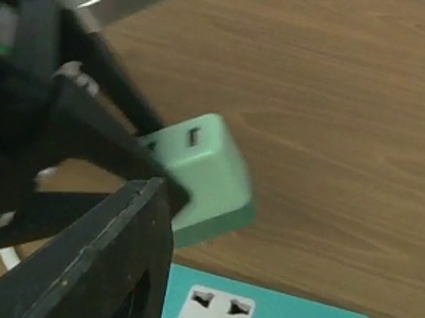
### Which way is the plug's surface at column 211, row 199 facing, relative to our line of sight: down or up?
down

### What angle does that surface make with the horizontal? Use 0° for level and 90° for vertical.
81 degrees

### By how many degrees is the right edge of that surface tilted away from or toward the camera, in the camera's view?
away from the camera by 6 degrees

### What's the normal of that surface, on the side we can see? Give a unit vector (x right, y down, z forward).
x=0.07, y=0.63, z=-0.77

